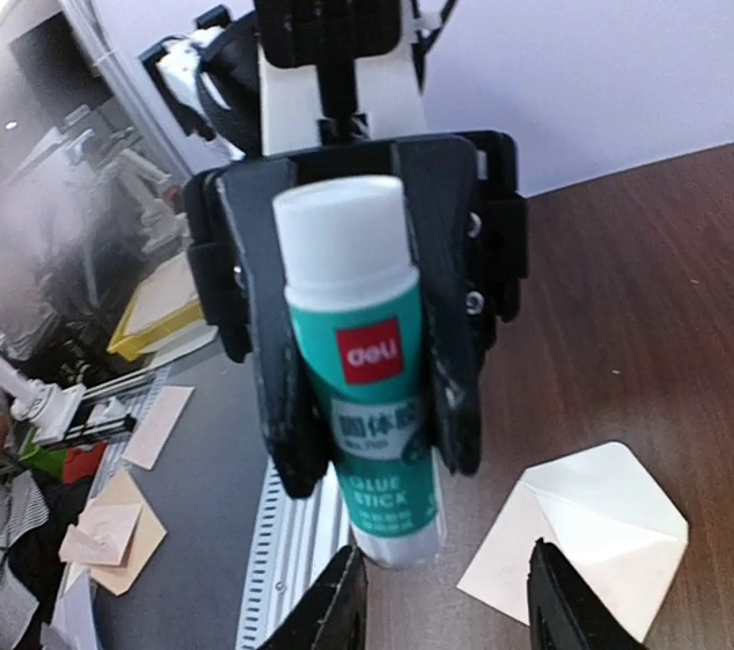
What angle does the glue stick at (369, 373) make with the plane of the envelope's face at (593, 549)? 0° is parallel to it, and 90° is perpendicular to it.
64°

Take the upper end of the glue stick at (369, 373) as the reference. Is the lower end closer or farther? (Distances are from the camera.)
Farther

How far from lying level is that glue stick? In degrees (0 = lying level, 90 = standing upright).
64°

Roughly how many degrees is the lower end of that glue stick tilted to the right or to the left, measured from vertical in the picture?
10° right

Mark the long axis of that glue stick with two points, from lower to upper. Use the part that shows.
(409, 565) and (338, 178)

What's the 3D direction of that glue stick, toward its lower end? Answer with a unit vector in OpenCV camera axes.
[0.15, 0.90, 0.41]

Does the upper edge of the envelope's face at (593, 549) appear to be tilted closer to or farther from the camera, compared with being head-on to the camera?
Farther

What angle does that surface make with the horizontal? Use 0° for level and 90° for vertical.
1°

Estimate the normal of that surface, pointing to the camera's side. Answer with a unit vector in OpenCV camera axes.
[-0.48, -0.65, -0.60]

